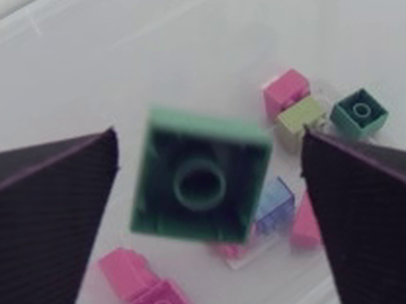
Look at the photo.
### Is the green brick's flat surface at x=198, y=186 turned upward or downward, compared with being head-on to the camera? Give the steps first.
Normal (right, down, forward): x=0.07, y=0.32, z=-0.94
Result: Down.

